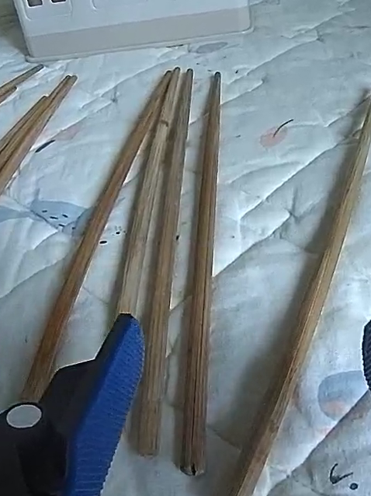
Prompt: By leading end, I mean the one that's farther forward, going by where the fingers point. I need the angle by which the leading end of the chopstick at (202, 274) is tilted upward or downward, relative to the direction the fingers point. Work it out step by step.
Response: Ends: upper (217, 72); lower (192, 475)
Axis, lower to upper (right, down, forward): (0.08, -0.75, 0.66)
Fingers: (0.12, -0.34, 0.93)
Result: 28° up

